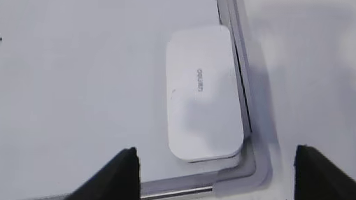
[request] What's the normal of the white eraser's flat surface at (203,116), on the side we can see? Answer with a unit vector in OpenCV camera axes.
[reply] [-0.20, -0.46, -0.87]
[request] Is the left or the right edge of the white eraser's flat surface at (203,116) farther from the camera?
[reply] the left edge
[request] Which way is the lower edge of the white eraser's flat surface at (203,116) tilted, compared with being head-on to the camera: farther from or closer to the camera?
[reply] closer to the camera
